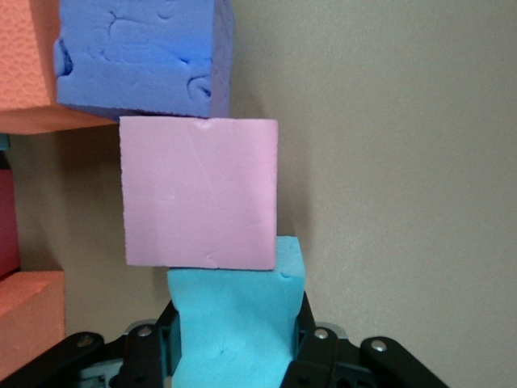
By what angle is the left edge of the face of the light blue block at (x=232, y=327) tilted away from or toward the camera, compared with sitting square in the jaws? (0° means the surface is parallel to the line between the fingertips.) 2 degrees away
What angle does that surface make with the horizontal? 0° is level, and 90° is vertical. 7 degrees
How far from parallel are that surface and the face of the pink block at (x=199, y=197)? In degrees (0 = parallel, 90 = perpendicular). 10 degrees
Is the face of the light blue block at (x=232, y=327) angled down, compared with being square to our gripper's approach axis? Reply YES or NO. YES
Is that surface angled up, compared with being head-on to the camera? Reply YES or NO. NO
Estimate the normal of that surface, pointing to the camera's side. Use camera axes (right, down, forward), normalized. (-0.04, 0.22, -0.97)
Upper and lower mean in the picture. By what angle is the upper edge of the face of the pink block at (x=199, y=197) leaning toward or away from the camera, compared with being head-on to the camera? 4 degrees toward
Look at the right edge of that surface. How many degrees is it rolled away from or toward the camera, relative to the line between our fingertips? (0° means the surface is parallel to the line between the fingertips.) 1 degree away
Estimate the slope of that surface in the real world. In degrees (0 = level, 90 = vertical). 3 degrees
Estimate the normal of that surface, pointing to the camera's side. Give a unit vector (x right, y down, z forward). (0.00, 0.06, -1.00)
